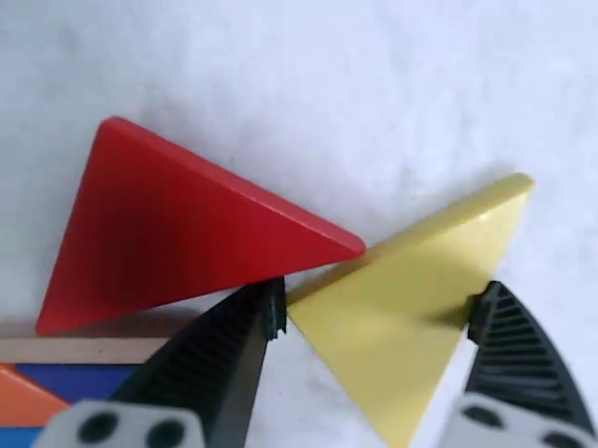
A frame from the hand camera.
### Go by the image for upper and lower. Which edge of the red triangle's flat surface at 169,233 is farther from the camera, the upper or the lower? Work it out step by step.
Normal (right, down, forward): [-0.04, 0.41, -0.91]
Result: Lower

